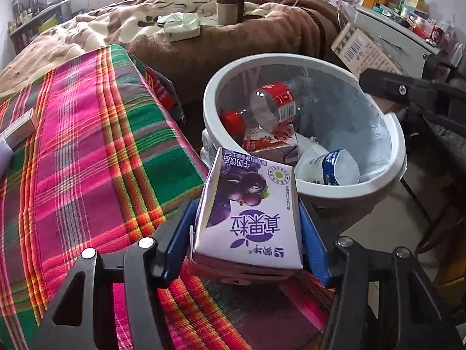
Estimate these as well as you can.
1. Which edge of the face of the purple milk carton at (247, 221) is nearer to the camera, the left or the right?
Left
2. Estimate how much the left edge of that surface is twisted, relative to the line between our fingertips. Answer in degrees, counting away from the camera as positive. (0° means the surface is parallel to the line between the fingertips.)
-11
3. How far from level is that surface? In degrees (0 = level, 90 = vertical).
12 degrees
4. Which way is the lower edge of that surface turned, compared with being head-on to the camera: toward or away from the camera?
Toward
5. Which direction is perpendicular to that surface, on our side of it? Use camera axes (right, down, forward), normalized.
[0.16, -0.64, -0.75]
